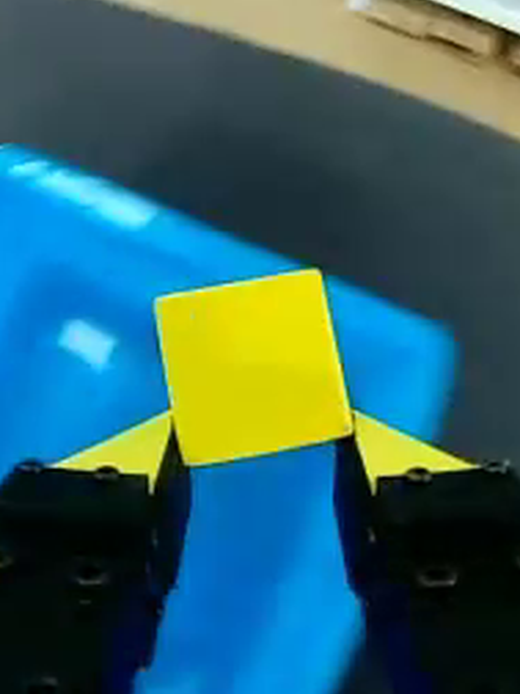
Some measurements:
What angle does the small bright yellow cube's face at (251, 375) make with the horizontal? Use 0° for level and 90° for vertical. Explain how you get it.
Normal (right, down, forward): [0.02, -0.01, -1.00]
Up: [0.09, -0.31, -0.95]
Result: 18 degrees
